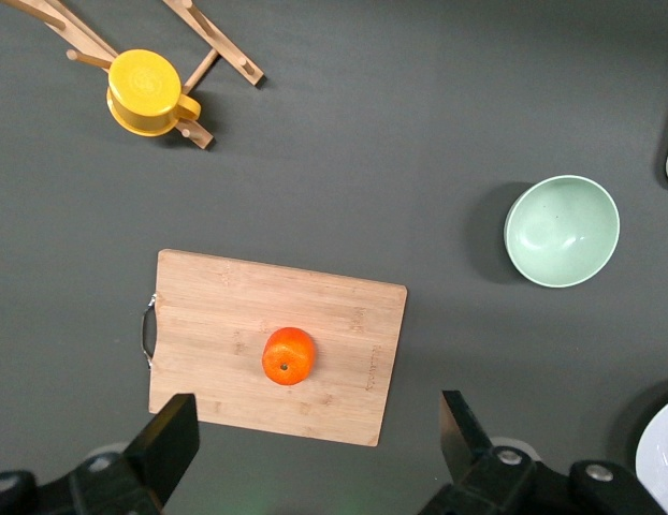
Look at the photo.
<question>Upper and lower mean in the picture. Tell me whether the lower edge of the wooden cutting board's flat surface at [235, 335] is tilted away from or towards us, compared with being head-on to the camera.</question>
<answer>away</answer>
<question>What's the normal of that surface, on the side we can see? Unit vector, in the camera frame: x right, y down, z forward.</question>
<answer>(-0.05, 0.17, -0.98)</answer>
